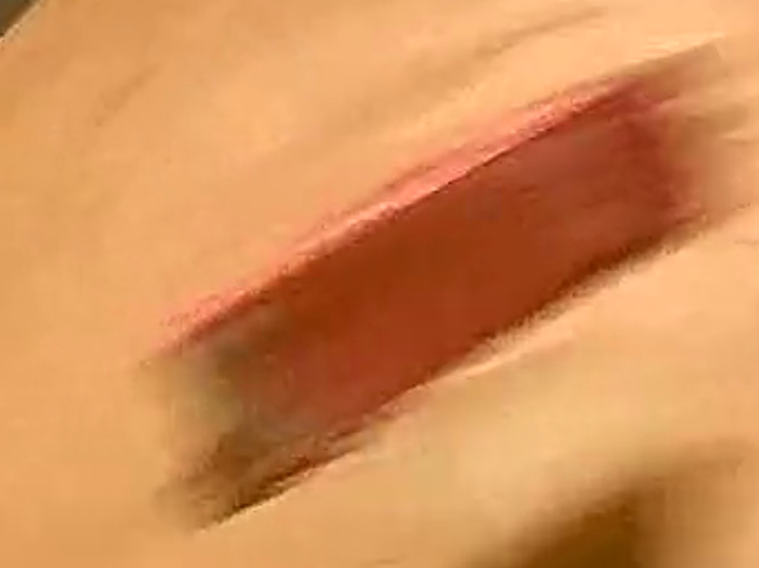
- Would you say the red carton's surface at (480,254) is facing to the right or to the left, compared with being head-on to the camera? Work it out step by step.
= Normal (right, down, forward): [0.14, 0.05, -0.99]
Result: To the right
